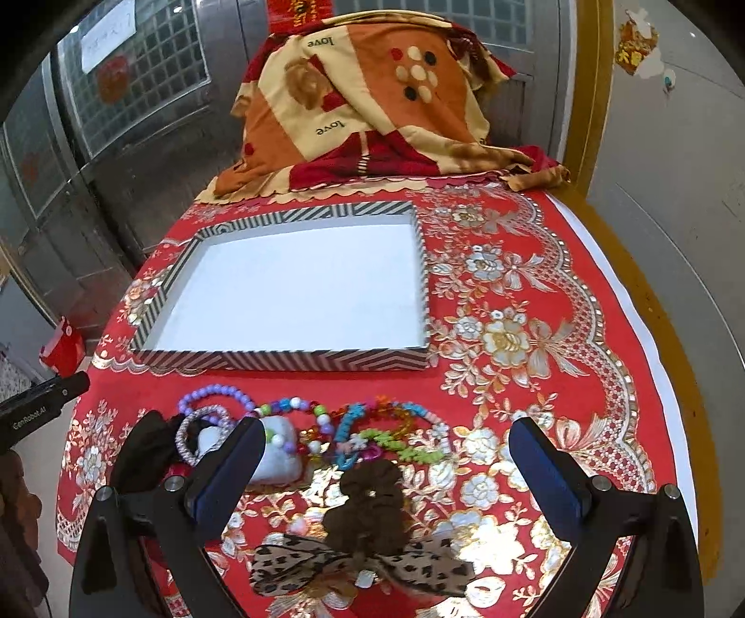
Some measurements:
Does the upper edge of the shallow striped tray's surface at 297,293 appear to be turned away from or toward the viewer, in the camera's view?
Away from the viewer.
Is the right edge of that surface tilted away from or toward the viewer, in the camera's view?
Toward the viewer.
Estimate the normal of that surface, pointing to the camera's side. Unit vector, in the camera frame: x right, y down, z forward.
(-0.09, -0.65, -0.75)
